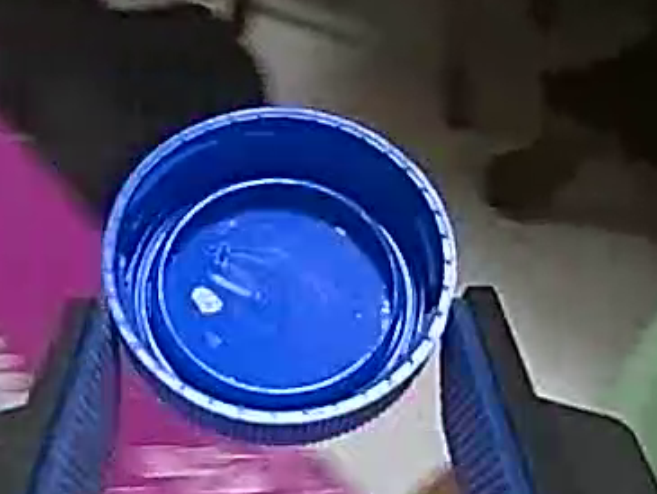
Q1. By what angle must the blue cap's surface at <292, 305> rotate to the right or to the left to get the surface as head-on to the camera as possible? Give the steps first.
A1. Normal (right, down, forward): (0.12, -0.52, -0.84)
Result: Turn it 6° left

